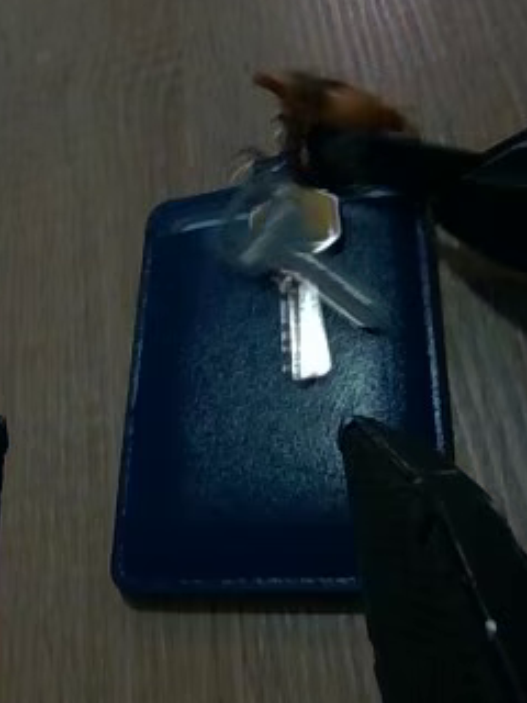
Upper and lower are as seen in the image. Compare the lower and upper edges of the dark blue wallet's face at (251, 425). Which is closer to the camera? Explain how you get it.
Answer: Normal (right, down, forward): [-0.29, -0.49, -0.82]
Result: Lower.
